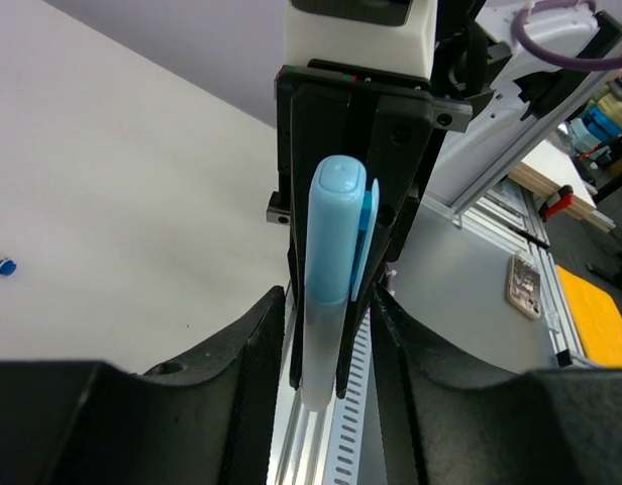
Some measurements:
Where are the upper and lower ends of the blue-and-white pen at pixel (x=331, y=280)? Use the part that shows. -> (x=348, y=156) and (x=312, y=410)
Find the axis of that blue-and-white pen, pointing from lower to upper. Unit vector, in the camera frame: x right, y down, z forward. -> x=0.06, y=-0.74, z=-0.67
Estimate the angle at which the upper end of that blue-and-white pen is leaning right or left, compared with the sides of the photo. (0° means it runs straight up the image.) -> 8 degrees right
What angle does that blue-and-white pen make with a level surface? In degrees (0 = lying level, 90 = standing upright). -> 67 degrees
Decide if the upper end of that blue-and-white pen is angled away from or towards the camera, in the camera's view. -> towards the camera
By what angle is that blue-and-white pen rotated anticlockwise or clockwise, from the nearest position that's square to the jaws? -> 6 degrees clockwise
